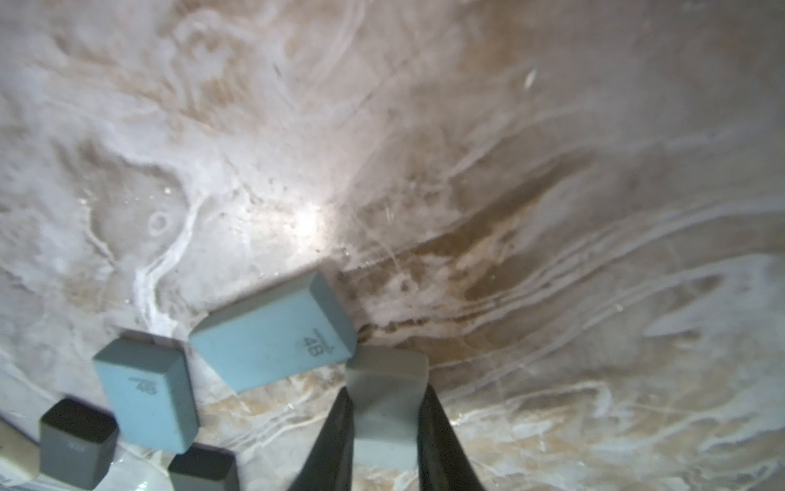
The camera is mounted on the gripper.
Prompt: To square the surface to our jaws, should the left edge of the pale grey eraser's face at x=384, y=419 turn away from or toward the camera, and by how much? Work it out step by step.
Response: Normal (right, down, forward): [-0.09, 0.39, -0.92]
Line between the fingertips: [1.00, 0.01, 0.02]
Result: Turn it 6° toward the camera

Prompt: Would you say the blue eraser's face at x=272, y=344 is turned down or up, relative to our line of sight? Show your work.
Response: Normal (right, down, forward): [-0.08, 0.43, -0.90]
Result: Down

